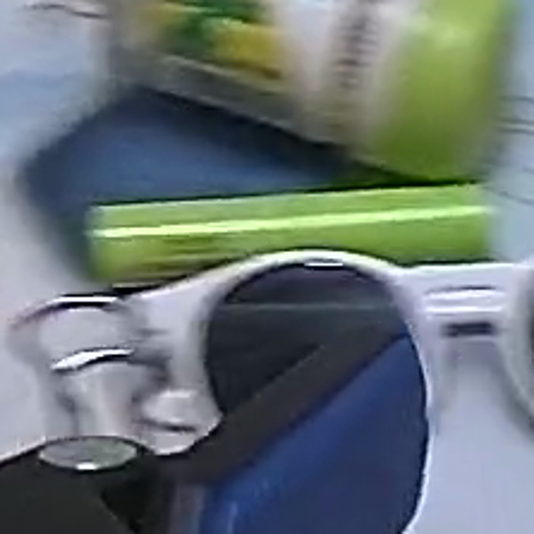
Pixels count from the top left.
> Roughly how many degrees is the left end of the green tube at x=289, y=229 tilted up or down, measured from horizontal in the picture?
4 degrees down
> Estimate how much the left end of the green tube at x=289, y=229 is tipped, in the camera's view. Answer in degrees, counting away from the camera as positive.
-2
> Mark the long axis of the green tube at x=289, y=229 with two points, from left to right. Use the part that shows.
x=86, y=241 and x=493, y=214
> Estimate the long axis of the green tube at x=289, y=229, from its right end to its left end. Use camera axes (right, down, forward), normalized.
x=-1.00, y=0.08, z=-0.02
